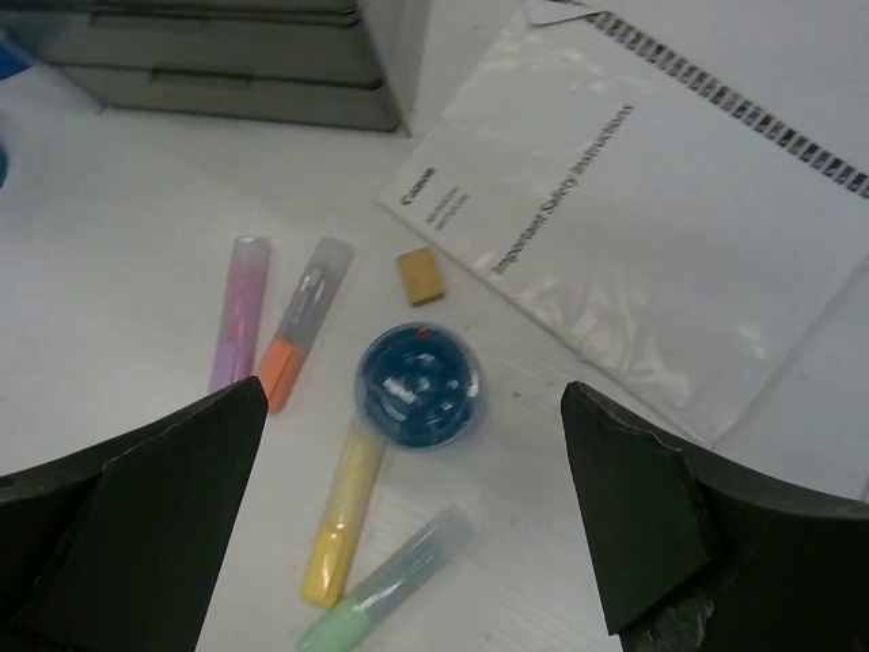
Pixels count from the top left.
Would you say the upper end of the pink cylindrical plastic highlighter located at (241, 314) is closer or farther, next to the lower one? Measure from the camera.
Farther.
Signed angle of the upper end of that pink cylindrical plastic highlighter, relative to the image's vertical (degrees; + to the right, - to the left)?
9
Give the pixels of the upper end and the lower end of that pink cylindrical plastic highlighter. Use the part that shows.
(253, 236) and (228, 393)
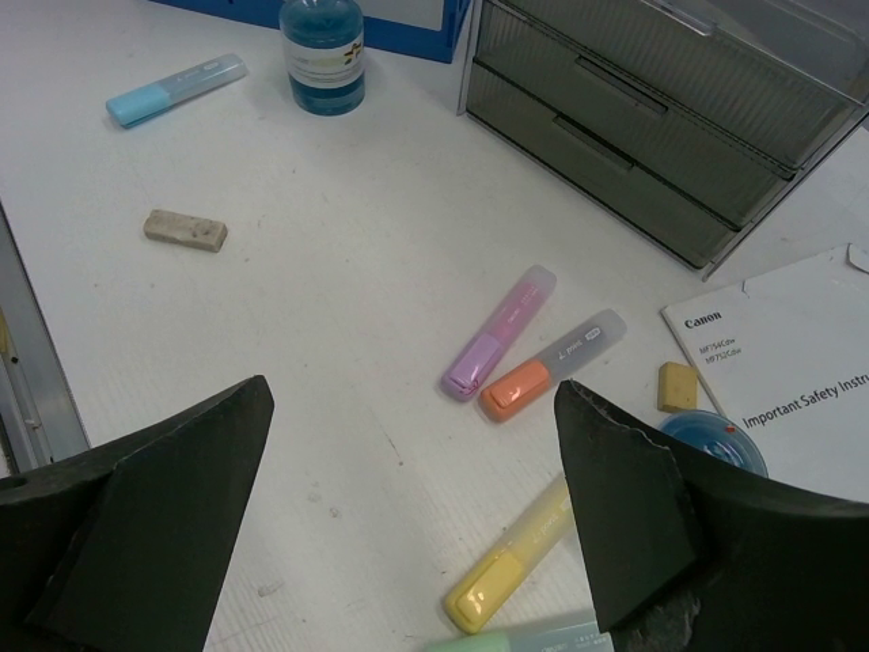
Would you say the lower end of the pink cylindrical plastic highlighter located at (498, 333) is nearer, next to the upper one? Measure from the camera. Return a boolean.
True
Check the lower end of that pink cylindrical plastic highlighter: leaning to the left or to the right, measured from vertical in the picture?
To the left.
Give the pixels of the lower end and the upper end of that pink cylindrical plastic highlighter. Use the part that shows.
(450, 396) and (547, 270)
